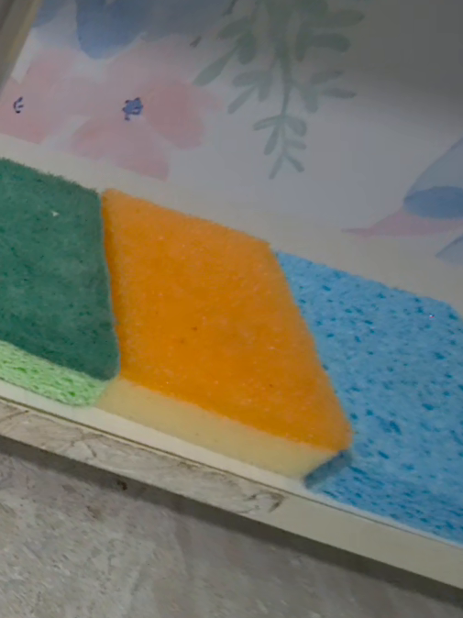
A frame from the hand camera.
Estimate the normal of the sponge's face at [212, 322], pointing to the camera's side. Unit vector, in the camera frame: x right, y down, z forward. [0.58, -0.70, -0.41]
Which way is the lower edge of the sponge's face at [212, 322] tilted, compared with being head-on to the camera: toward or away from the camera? toward
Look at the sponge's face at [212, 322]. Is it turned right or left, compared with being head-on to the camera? right
